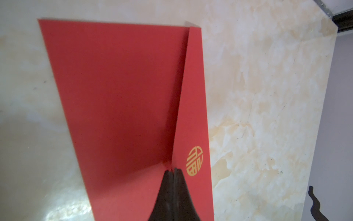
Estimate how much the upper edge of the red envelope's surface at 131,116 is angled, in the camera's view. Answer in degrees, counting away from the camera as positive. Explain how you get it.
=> Normal (right, down, forward): [0.46, 0.15, -0.87]
Result: -11
